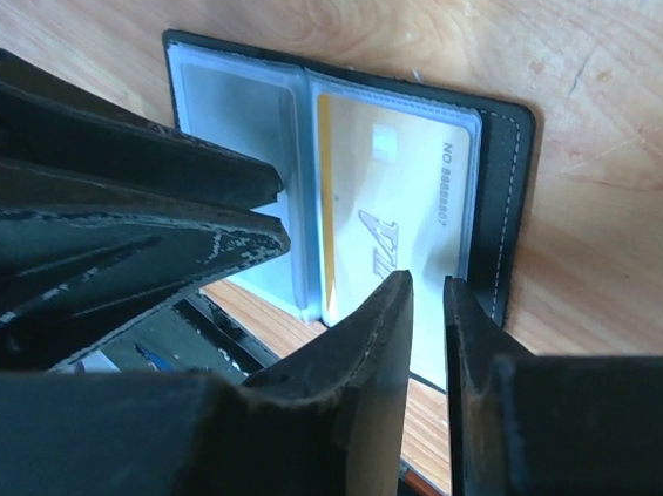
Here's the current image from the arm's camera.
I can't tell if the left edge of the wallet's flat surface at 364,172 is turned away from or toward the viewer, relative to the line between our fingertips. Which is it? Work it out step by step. Normal (right, down, forward): (-0.67, 0.37, -0.64)
Line between the fingertips: (0.97, 0.00, -0.24)
Result: away from the viewer
